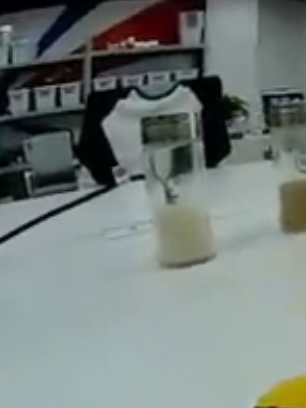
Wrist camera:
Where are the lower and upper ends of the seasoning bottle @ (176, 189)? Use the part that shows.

(186, 265) and (172, 112)

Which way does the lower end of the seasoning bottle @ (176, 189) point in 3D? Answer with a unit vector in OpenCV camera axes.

x=0.12, y=0.98, z=0.16

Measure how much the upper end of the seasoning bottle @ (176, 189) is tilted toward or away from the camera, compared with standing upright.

1 degree toward the camera

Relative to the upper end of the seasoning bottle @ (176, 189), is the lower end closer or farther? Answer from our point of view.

Farther

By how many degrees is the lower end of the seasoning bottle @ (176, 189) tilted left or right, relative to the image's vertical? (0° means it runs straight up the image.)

5 degrees right

